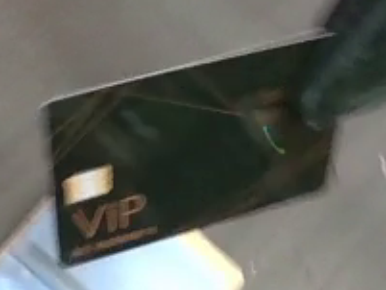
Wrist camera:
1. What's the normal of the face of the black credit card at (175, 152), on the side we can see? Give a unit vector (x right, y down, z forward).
[0.42, 0.41, -0.81]
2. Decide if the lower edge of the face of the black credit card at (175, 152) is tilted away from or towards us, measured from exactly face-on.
away from us
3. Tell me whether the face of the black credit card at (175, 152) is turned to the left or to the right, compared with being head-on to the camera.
to the right
